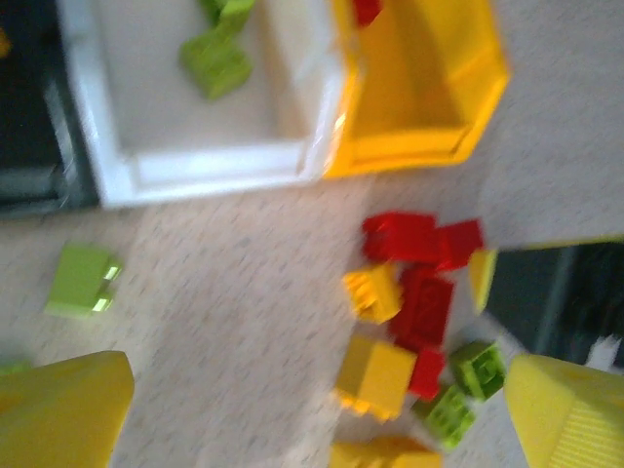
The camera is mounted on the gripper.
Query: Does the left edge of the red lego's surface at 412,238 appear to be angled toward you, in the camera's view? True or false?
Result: true
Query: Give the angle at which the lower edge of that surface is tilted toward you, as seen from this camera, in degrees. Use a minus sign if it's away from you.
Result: 9
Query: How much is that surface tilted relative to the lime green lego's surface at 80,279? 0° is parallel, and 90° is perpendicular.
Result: 1 degree
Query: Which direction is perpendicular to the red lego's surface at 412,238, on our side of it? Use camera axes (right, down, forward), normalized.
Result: [0.38, -0.14, -0.92]
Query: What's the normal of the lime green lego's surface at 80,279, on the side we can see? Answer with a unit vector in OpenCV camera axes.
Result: [0.37, -0.14, -0.92]
